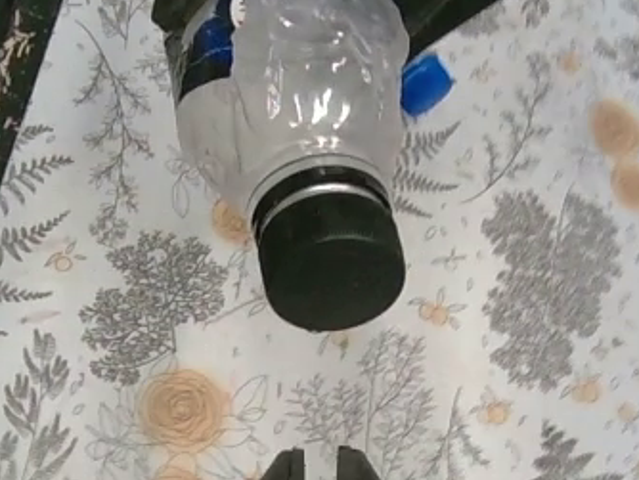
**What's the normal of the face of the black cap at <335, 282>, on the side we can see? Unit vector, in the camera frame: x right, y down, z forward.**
[0.19, 0.66, -0.73]

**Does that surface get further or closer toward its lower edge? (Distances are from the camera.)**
further

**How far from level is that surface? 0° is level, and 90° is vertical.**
66°

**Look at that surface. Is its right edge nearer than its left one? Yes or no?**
no

